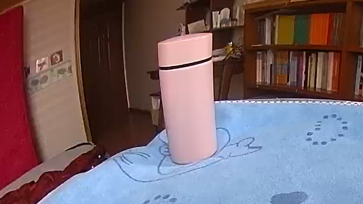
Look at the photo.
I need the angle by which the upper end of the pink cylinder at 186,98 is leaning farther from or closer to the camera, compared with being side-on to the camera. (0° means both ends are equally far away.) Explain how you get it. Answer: Ends: upper 183,35; lower 194,161
Axis, lower to upper (right, down, forward): x=-0.15, y=-0.95, z=-0.28
Result: closer to the camera by 16°
